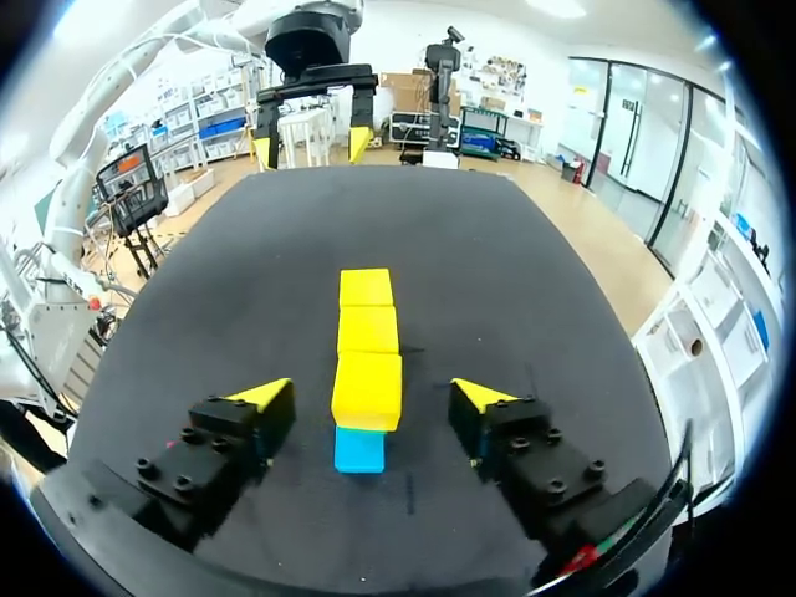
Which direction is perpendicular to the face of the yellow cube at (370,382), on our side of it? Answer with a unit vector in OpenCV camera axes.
x=0.04, y=-0.65, z=-0.76
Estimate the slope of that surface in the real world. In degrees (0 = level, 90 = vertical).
3°
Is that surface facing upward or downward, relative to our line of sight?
Upward
